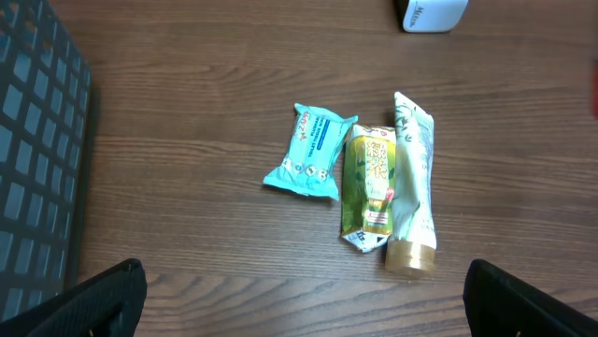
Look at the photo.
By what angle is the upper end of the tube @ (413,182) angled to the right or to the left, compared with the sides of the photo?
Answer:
right by 1 degree
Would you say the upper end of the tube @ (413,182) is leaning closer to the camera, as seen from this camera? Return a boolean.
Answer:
false
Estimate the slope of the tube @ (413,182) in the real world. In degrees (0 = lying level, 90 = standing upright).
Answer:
1 degree
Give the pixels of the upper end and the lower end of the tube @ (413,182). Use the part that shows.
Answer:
(414,90) and (411,276)
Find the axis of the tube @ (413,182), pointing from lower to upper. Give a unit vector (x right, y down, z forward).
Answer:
x=0.16, y=-0.90, z=0.40
